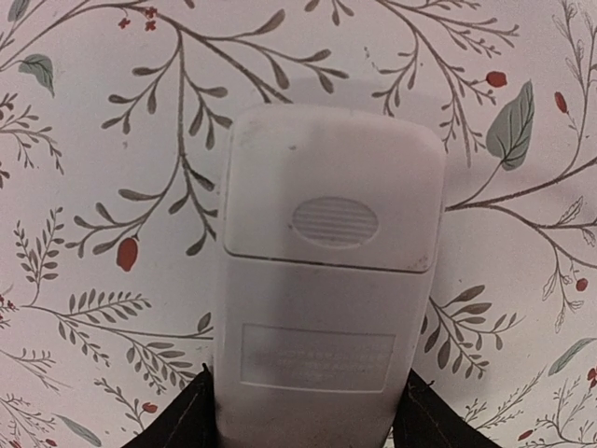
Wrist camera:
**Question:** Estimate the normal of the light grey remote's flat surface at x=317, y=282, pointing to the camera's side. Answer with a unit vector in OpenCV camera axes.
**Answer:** (-0.01, 0.14, -0.99)

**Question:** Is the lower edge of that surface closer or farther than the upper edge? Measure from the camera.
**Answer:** Farther.

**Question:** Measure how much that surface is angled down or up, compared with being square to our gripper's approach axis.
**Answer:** Up by 18°.

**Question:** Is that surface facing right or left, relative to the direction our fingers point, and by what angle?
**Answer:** 0°.

